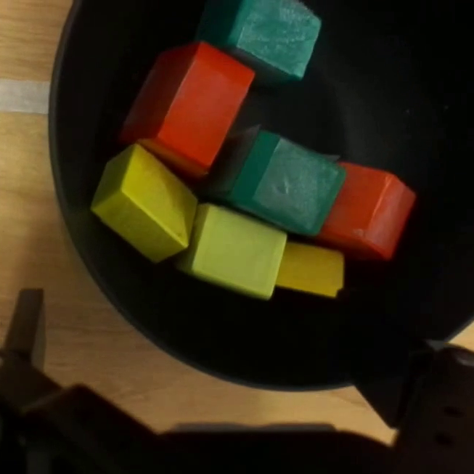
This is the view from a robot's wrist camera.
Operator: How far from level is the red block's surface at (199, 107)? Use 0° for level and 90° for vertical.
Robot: 10 deg.
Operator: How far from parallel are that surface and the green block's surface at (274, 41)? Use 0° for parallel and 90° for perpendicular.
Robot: 2 deg.
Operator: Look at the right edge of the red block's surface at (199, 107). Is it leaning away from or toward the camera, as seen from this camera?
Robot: Away.
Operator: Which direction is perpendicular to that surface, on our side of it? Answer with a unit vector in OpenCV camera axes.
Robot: [0.49, 0.09, -0.87]
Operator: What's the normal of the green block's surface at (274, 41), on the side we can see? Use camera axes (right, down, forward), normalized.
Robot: [0.51, 0.12, -0.85]
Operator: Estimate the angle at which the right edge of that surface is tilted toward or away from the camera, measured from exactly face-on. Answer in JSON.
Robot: {"direction": "away", "degrees": 34}
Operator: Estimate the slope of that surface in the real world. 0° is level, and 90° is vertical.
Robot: 11 deg.
